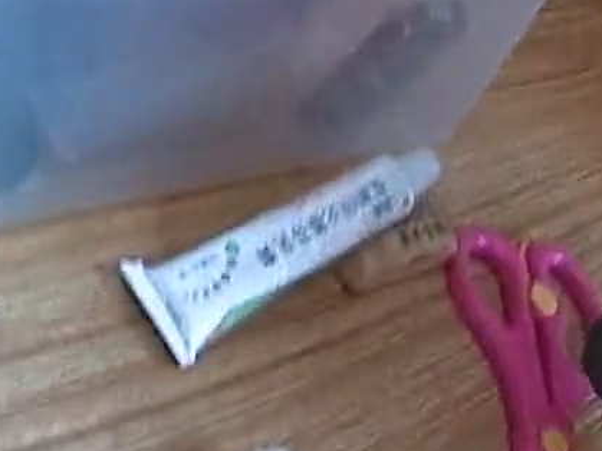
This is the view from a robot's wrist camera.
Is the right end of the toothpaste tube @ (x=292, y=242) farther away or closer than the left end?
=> farther away
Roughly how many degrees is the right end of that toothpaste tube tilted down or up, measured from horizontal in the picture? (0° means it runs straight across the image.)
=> 30 deg up
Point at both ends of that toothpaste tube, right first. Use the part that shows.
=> (x=436, y=157) and (x=145, y=323)
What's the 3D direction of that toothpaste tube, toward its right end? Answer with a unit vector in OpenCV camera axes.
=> [0.79, -0.42, 0.45]
